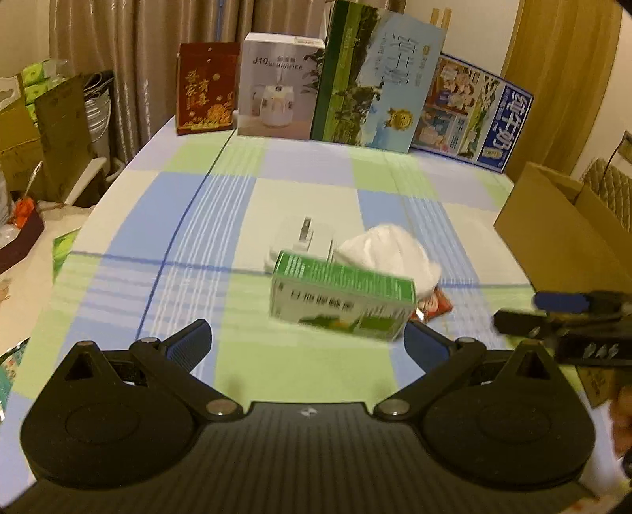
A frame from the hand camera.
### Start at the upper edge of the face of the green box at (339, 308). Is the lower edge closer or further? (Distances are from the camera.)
further

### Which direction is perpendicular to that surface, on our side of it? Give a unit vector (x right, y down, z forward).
x=-0.14, y=0.63, z=-0.76

